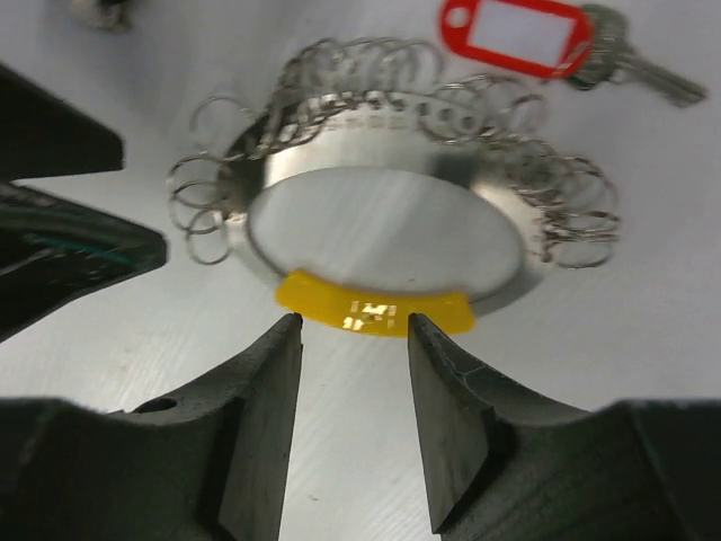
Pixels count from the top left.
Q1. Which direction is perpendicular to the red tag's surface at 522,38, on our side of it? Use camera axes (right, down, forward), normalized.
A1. x=-0.11, y=0.35, z=-0.93

